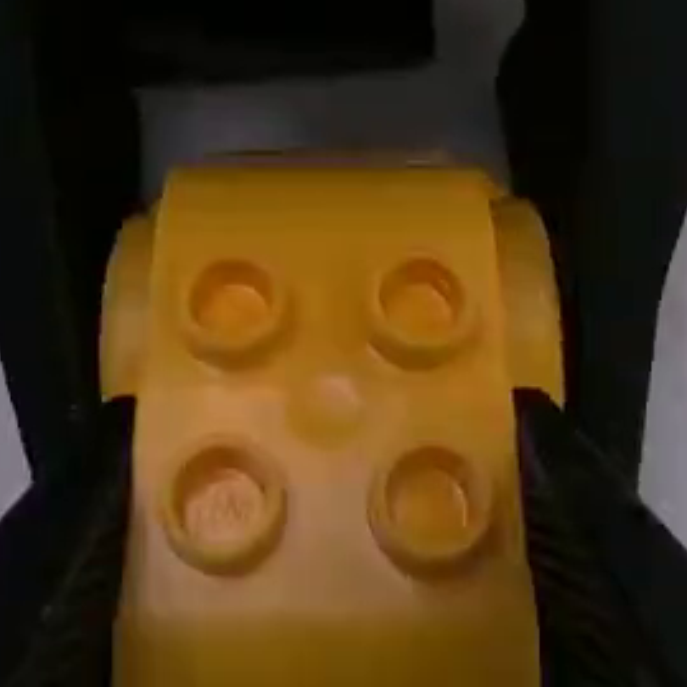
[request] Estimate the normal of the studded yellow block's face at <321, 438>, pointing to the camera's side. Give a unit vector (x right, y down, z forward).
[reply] x=0.03, y=-0.30, z=-0.95
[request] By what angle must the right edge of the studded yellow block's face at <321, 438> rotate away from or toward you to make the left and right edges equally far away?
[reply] turn it toward me by 1 degree
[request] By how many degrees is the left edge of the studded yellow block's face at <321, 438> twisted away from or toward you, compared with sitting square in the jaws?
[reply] toward by 2 degrees
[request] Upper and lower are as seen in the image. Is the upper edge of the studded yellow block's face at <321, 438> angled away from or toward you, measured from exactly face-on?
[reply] away
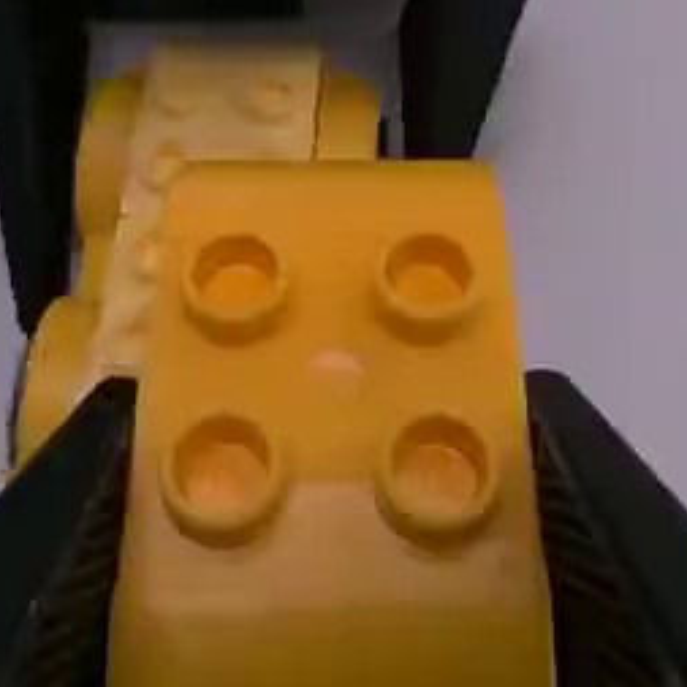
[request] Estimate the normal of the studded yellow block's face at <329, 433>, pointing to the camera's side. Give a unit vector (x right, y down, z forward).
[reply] x=-0.01, y=-0.40, z=-0.91
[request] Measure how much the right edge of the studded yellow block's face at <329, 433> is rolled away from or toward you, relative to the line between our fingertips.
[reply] 0 degrees
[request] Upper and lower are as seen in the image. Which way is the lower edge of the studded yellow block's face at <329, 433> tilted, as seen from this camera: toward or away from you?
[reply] toward
